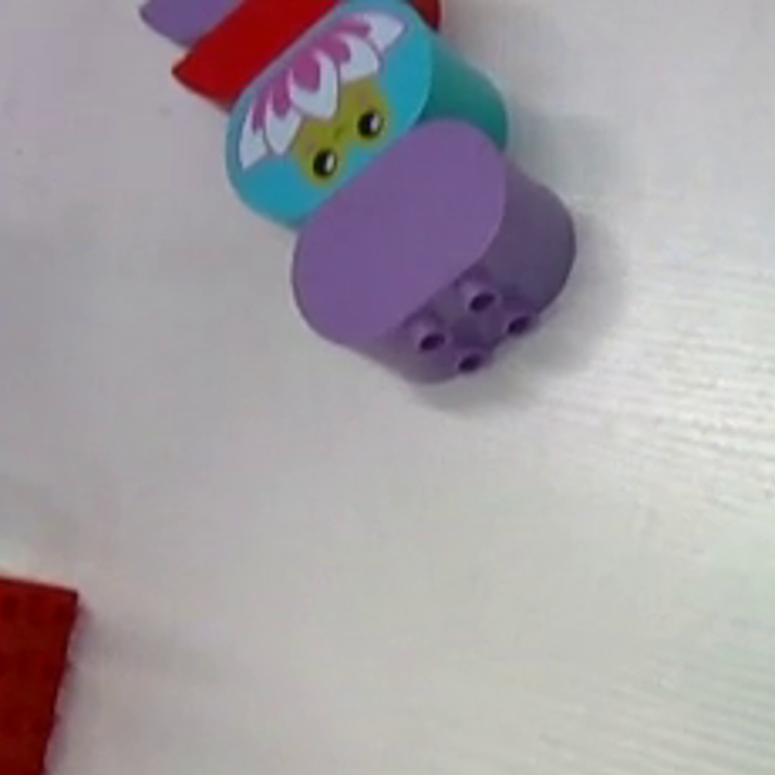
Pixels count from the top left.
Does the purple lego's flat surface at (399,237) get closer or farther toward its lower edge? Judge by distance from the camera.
closer

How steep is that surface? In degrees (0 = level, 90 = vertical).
1°

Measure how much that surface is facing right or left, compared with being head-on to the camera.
left by 37°

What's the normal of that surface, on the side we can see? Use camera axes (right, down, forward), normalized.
x=-0.58, y=-0.24, z=-0.78

